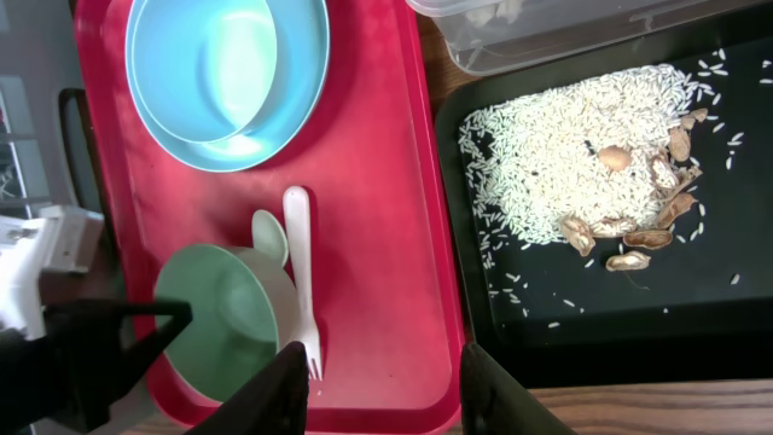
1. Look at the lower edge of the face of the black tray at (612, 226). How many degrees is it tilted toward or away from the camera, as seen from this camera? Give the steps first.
Normal (right, down, forward): x=-0.29, y=0.12, z=-0.95
Result: away from the camera by 8°
